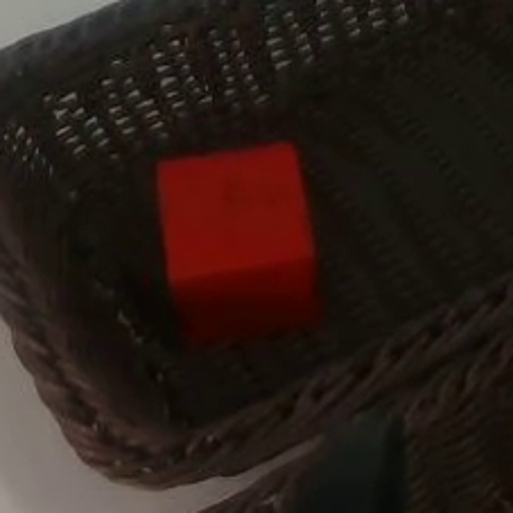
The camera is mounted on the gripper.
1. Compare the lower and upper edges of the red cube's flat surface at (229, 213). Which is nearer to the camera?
the lower edge
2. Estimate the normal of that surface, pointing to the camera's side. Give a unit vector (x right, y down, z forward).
(-0.08, -0.51, -0.86)
